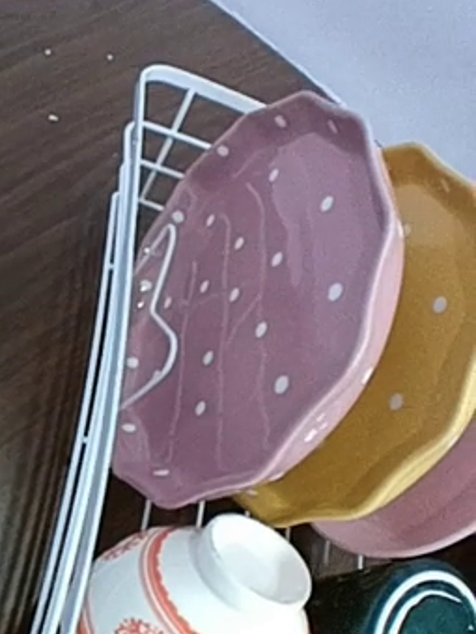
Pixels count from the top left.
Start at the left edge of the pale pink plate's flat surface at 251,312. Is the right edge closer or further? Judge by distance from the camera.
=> Closer
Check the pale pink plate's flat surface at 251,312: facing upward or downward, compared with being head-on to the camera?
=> Up
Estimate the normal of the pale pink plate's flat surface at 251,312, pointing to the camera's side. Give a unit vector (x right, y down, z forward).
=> (-0.67, -0.36, -0.64)
